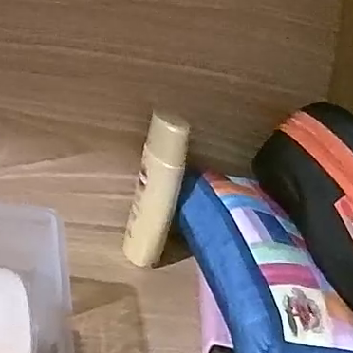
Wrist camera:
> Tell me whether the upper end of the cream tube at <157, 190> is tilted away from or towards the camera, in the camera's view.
Towards
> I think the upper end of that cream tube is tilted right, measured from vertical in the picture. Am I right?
Yes
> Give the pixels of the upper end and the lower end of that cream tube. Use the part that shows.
<171, 113> and <139, 266>
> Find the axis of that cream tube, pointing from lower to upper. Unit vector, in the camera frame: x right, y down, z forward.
(0.21, -0.91, -0.36)
